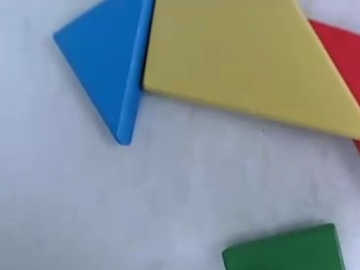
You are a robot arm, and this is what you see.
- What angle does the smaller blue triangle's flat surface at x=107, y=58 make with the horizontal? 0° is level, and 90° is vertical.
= 5 degrees.
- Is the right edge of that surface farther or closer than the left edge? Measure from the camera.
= Closer.
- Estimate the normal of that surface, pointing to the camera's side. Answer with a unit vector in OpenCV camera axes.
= (-0.33, -0.04, -0.94)
